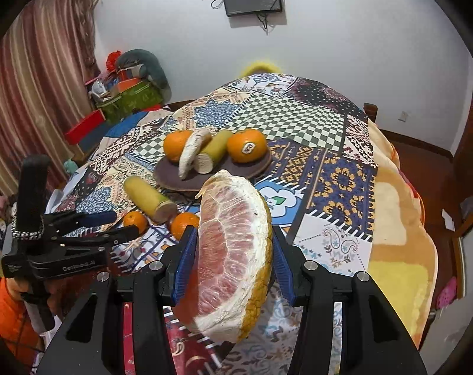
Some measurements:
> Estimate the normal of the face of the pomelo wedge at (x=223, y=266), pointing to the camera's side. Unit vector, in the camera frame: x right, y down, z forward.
x=-0.38, y=-0.57, z=-0.72
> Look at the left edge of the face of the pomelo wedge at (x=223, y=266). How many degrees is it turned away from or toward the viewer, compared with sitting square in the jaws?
Away by 24°
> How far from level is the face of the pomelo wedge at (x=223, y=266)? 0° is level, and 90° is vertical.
18°
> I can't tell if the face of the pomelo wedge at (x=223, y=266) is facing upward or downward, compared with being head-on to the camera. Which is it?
Up
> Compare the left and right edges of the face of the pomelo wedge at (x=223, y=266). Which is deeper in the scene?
Left
